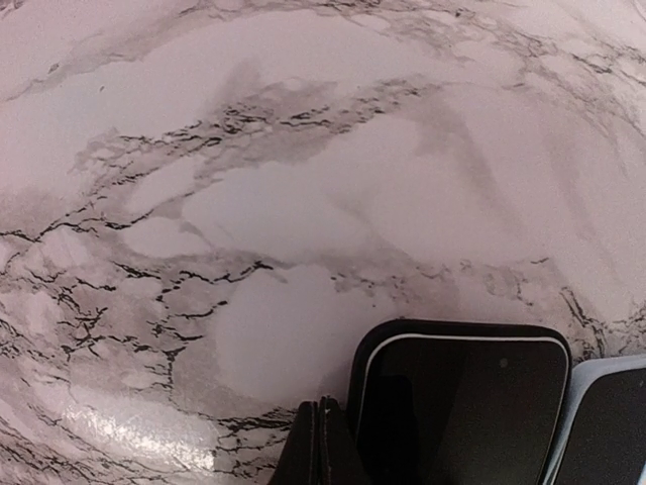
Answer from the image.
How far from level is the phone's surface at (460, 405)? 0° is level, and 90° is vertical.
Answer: 2 deg
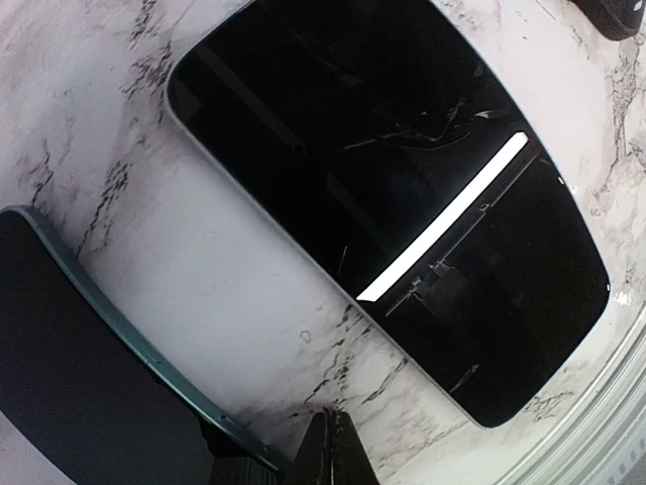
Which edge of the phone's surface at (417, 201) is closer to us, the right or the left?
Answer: Left
